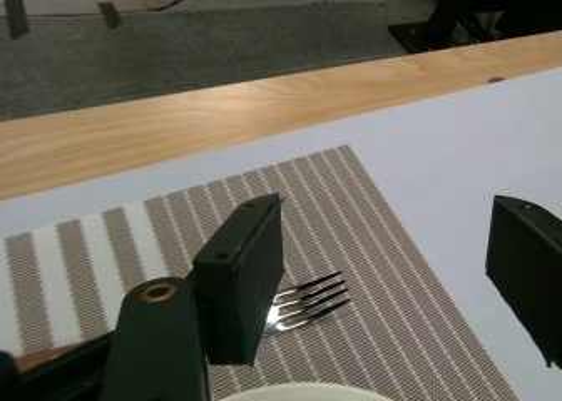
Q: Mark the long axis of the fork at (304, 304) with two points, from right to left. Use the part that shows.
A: (345, 284) and (260, 325)
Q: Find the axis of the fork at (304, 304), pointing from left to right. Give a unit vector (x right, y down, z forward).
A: [0.89, -0.27, 0.36]
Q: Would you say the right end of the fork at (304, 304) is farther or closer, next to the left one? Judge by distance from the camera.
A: farther
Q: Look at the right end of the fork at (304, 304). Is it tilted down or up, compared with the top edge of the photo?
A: up
